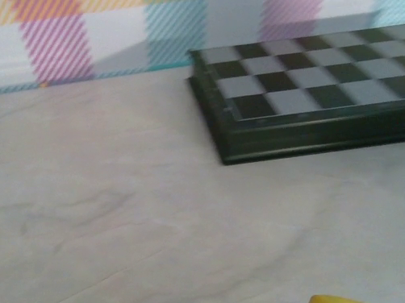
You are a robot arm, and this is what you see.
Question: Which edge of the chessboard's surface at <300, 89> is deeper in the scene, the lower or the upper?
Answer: Upper

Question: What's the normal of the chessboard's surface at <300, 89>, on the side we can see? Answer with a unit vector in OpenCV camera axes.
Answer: (0.05, -0.75, -0.65)

